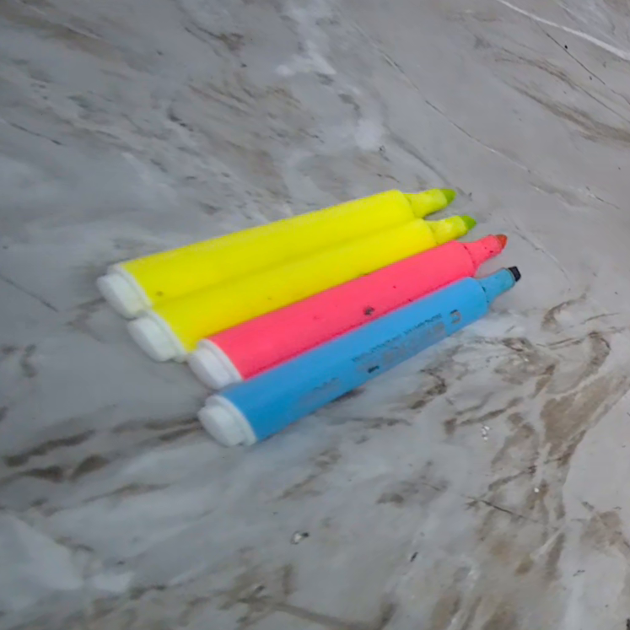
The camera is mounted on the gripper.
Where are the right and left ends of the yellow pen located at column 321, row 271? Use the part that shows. column 470, row 216 and column 136, row 341
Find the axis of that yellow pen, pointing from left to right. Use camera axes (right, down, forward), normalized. x=0.79, y=-0.44, z=0.43
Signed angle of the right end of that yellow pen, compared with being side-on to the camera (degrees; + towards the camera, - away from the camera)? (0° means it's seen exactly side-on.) -29
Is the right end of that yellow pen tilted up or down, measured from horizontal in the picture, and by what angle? Up by 21 degrees
